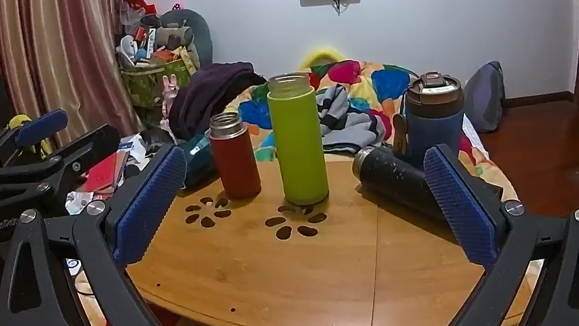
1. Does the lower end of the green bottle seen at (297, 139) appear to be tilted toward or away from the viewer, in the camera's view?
away
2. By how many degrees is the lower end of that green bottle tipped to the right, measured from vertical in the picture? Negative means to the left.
10
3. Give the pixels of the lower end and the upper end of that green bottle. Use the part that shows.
(309, 204) and (286, 73)
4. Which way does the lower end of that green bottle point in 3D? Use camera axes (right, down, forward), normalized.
[0.16, 0.86, 0.48]
